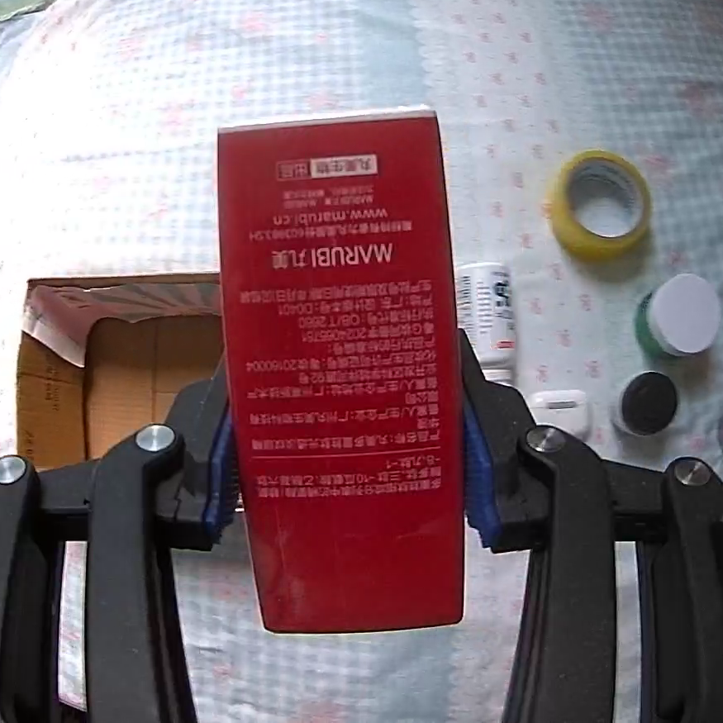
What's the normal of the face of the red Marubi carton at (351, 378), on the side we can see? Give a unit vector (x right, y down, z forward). (0.00, 0.15, -0.99)
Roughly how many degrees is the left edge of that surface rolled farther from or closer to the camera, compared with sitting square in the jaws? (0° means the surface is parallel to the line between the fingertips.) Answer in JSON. {"direction": "farther", "degrees": 2}
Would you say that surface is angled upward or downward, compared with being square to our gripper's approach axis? up
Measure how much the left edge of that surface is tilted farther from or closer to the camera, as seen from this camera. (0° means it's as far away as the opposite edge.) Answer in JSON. {"direction": "farther", "degrees": 1}
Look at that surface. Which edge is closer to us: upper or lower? upper
